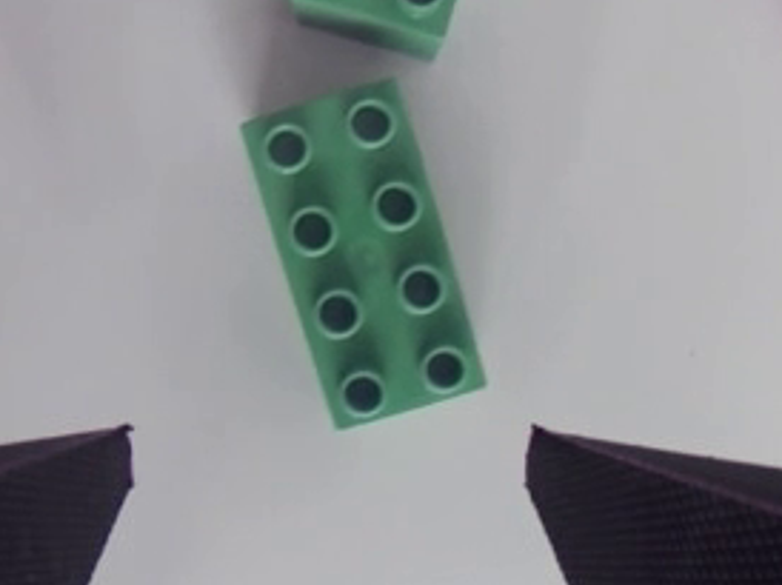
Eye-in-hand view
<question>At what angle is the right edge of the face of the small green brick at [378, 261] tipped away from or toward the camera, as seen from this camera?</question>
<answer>away from the camera by 2°</answer>
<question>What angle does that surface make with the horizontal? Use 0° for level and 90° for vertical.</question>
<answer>1°</answer>
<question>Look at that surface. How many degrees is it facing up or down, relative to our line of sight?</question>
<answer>down by 3°</answer>
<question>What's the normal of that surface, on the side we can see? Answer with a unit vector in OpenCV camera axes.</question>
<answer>[0.06, 0.10, -0.99]</answer>
